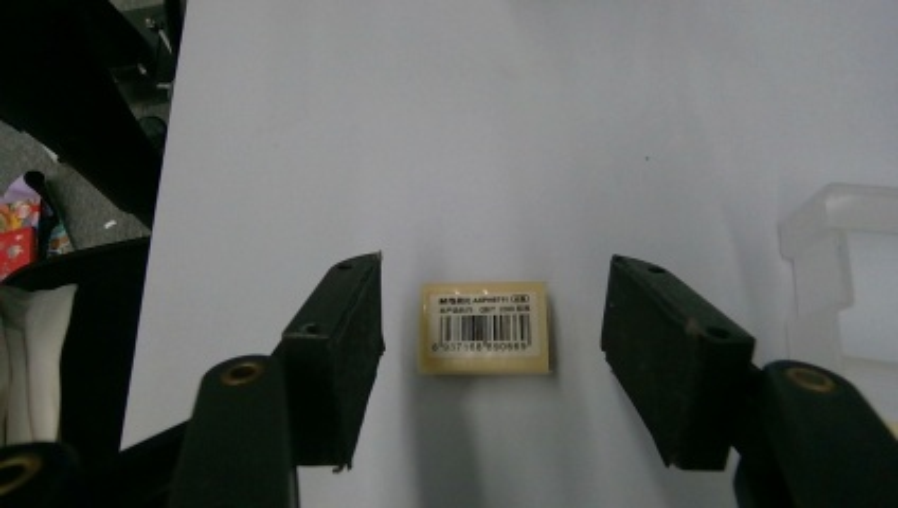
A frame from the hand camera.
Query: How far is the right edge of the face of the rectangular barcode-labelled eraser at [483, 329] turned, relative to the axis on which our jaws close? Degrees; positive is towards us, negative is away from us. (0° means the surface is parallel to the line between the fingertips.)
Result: 7
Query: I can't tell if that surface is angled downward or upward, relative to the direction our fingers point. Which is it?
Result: upward
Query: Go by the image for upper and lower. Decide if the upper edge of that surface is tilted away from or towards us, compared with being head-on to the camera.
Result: away from us
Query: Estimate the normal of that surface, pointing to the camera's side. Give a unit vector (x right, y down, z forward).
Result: x=-0.11, y=-0.30, z=-0.95
